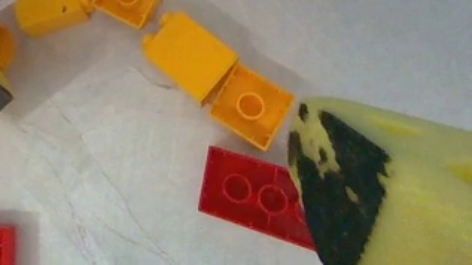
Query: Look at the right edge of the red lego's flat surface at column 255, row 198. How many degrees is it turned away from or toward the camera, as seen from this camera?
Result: away by 5 degrees
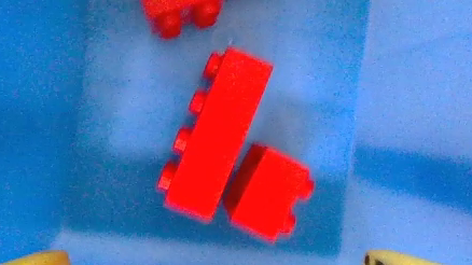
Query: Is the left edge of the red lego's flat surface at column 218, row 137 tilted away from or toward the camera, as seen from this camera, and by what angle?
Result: toward by 5 degrees
